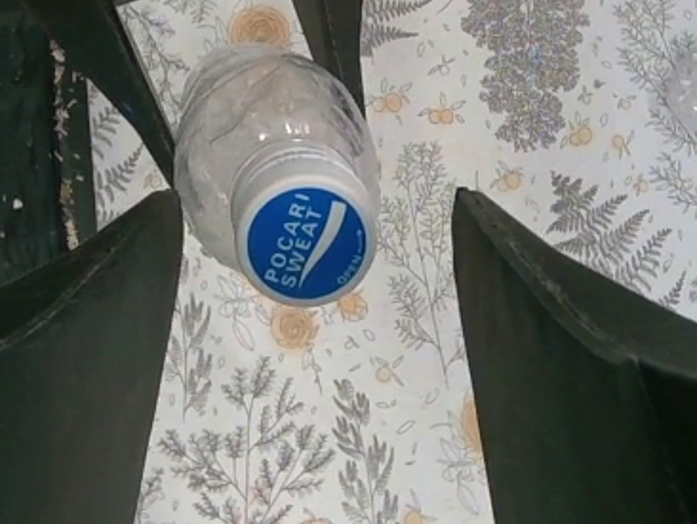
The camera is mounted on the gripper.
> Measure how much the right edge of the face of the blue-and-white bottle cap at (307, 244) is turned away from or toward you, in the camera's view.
8° away from me
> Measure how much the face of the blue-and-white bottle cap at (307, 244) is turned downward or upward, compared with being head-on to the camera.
26° downward
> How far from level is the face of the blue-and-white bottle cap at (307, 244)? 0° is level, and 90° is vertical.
25°
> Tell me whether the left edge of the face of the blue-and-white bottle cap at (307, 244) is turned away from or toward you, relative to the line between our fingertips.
Toward me
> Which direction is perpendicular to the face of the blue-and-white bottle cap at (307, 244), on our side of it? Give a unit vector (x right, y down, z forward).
[0.17, 0.45, -0.88]
